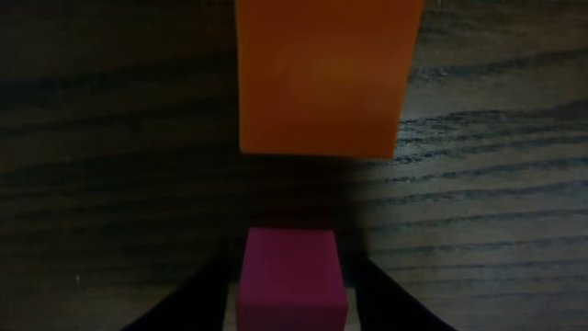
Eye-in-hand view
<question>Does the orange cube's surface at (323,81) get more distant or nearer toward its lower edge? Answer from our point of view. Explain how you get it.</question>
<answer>Normal (right, down, forward): (0.01, 0.42, -0.91)
Result: More distant</answer>
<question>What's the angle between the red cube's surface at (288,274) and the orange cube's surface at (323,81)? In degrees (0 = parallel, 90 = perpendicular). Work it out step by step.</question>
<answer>Normal (right, down, forward): (0.05, -0.90, -0.44)
Other normal: (0.01, 0.42, -0.91)
Result: 89°</answer>
